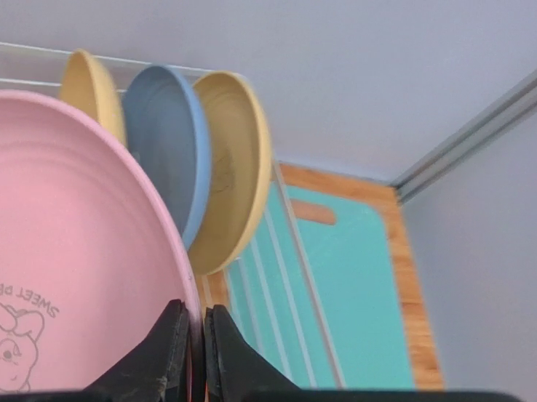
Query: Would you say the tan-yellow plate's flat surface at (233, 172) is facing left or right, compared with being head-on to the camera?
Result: Left.
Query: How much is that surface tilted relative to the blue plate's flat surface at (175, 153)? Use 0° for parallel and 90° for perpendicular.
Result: 6°.
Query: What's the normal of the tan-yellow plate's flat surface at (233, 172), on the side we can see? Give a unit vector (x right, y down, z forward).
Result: (-0.79, -0.04, -0.62)
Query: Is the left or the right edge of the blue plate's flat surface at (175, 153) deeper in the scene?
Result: Left.
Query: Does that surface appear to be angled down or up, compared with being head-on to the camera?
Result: Up.
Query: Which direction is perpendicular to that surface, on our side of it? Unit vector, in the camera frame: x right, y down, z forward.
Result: (-0.73, -0.09, -0.68)
